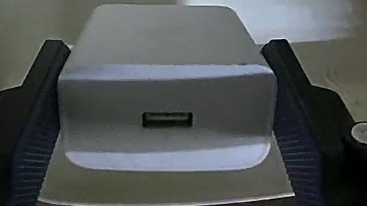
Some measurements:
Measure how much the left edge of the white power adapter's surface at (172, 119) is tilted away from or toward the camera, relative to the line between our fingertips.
toward the camera by 1 degree
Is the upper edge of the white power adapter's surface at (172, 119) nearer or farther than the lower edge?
nearer
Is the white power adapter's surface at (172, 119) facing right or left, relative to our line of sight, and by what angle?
right by 3 degrees
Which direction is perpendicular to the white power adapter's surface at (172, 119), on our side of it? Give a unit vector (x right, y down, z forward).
(0.07, 0.49, -0.87)
